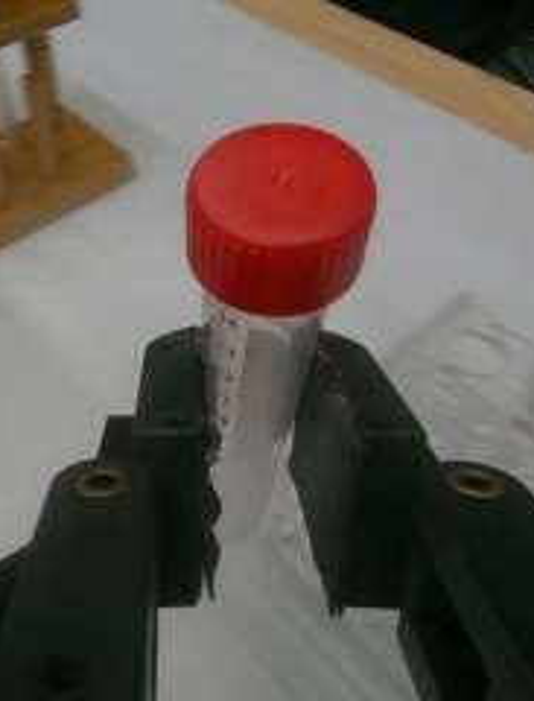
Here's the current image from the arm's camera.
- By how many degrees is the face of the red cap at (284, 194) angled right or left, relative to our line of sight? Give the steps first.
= Normal (right, down, forward): [0.05, -0.46, -0.89]
Result: right by 5°
